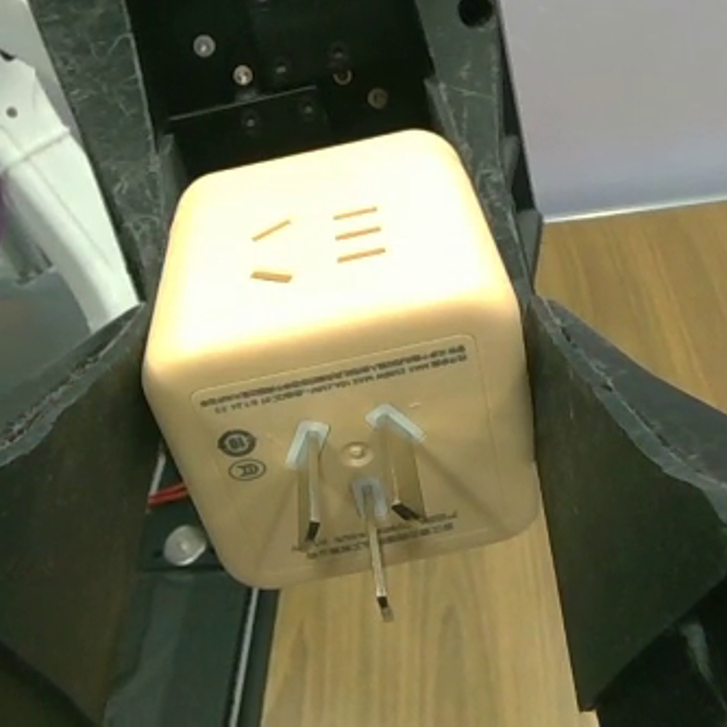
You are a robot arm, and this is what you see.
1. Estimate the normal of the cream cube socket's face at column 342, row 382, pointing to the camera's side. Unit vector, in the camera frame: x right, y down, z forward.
[0.07, 0.56, -0.83]
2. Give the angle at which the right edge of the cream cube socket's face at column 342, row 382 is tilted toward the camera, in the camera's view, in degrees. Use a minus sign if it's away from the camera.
-3
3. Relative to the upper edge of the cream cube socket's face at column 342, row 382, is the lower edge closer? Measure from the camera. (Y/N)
N
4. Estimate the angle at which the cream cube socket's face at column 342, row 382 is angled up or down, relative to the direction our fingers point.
up by 26°
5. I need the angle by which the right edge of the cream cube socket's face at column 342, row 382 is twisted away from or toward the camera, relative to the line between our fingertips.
away from the camera by 5°
